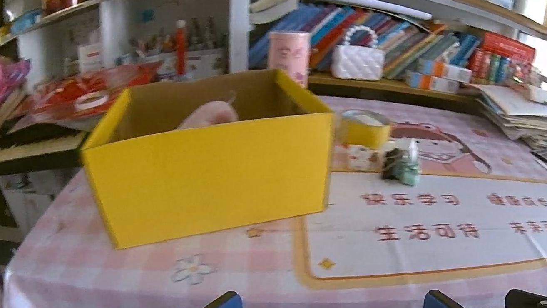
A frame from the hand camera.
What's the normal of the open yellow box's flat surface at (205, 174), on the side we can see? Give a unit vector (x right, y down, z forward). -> x=0.24, y=0.46, z=-0.86
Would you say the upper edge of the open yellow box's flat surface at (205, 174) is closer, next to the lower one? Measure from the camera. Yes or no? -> Yes
